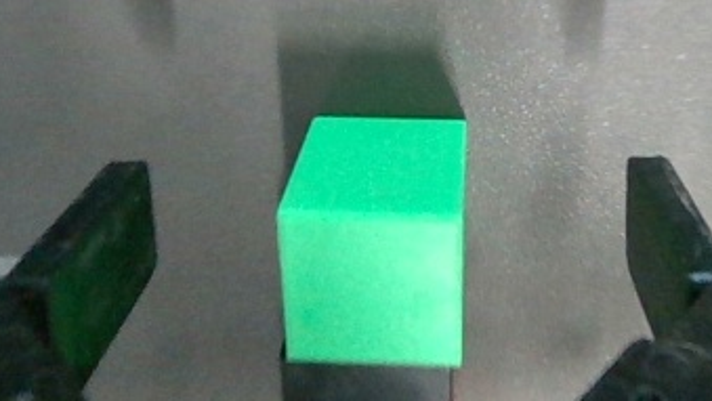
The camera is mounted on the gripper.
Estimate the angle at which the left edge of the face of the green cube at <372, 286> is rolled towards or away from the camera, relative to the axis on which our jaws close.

2 deg away

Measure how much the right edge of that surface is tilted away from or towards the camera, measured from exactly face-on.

8 deg towards

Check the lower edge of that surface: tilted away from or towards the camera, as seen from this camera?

away

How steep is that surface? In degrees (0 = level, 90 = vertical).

4 deg

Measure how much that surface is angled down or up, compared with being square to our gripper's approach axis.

7 deg down

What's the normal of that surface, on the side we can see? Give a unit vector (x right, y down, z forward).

x=-0.14, y=0.52, z=-0.84

